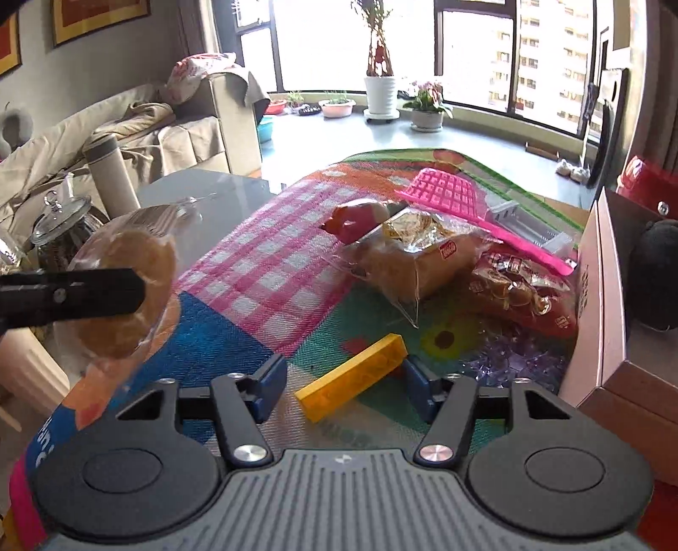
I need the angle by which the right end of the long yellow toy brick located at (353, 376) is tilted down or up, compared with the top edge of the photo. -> 34 deg up
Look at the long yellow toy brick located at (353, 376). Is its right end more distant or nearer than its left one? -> more distant
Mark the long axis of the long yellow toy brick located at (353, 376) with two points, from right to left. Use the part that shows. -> (404, 341) and (302, 409)
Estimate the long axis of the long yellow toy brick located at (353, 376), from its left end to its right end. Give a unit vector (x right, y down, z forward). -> x=0.82, y=-0.46, z=0.34
